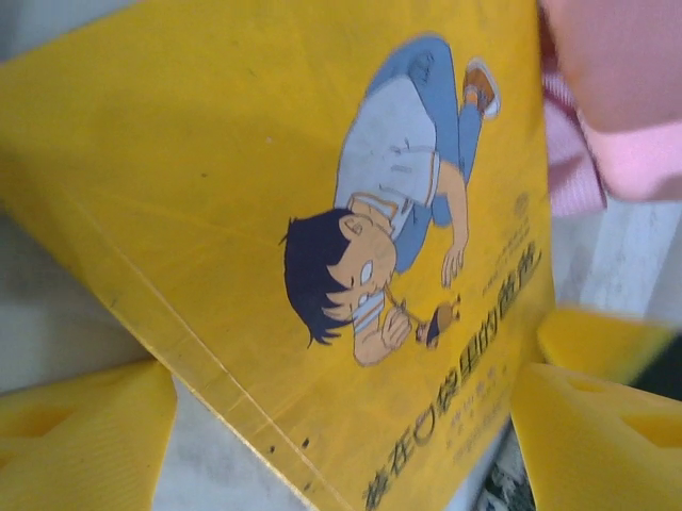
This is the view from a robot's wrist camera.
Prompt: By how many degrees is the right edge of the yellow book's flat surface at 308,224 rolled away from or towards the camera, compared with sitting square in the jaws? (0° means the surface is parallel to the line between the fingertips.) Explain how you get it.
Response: Normal (right, down, forward): [0.64, 0.25, -0.73]
Line between the fingertips: [1.00, 0.01, -0.01]
Result: Away from the camera by 40 degrees

